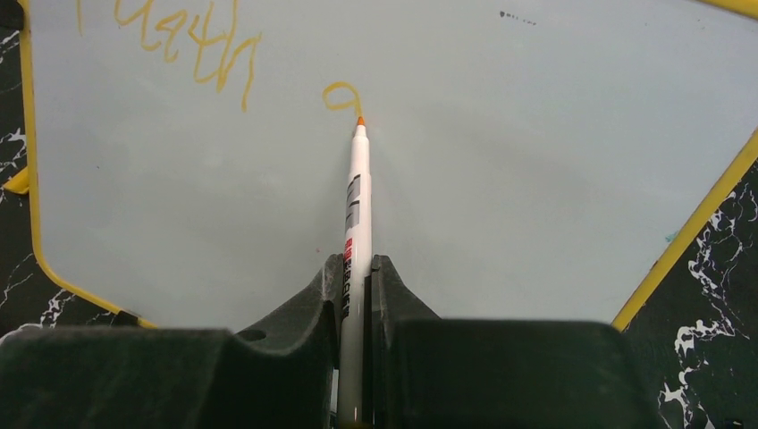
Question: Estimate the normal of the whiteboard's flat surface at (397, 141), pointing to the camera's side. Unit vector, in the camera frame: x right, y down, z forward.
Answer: (-0.25, 0.35, -0.91)

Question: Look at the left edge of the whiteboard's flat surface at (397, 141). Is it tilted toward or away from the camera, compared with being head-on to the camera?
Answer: away

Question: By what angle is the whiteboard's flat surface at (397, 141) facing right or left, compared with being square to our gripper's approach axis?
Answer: left by 17°

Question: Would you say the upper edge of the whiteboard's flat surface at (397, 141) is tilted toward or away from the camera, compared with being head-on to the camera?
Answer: toward

